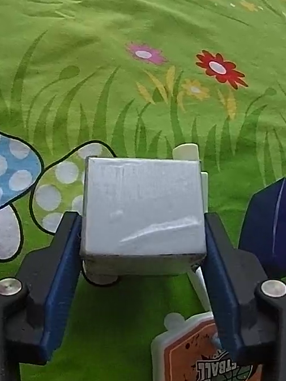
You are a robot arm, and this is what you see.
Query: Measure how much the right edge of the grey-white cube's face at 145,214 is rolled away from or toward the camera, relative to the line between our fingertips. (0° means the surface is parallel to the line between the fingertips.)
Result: 1 deg away from the camera.
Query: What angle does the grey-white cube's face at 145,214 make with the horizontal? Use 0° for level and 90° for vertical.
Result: 18 deg.
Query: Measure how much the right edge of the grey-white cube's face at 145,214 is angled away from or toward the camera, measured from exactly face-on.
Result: 3 deg away from the camera.
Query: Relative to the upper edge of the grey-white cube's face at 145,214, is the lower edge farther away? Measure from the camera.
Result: No.
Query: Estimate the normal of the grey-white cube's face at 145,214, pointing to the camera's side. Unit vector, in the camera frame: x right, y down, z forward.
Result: x=0.05, y=-0.39, z=-0.92
